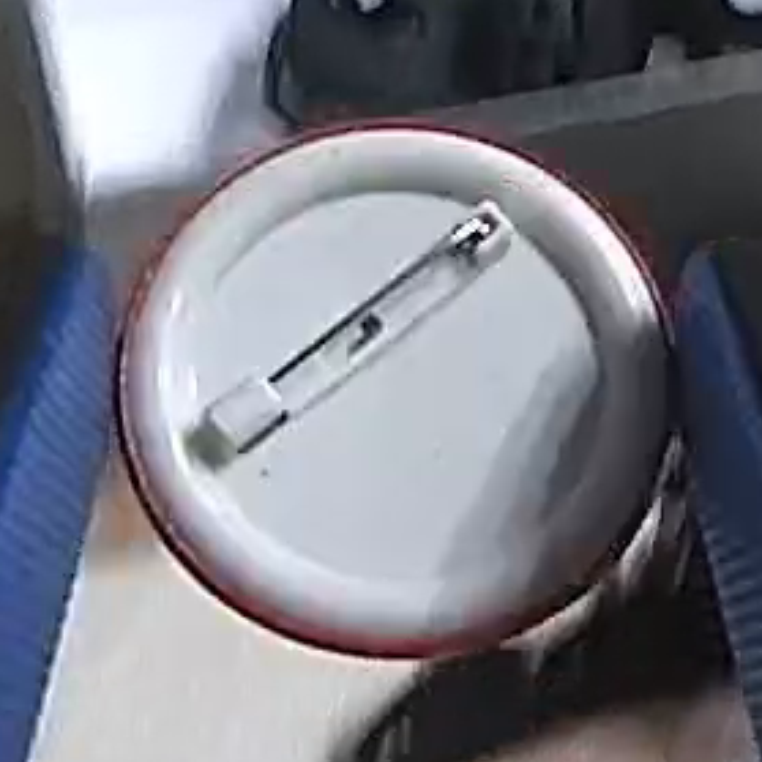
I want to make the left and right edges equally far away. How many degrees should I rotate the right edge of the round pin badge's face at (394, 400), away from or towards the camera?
turn it 3 degrees towards the camera
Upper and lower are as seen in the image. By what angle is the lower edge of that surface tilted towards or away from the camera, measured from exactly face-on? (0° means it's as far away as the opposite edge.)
16 degrees towards
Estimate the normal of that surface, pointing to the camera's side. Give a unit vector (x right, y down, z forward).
x=0.04, y=-0.29, z=-0.96
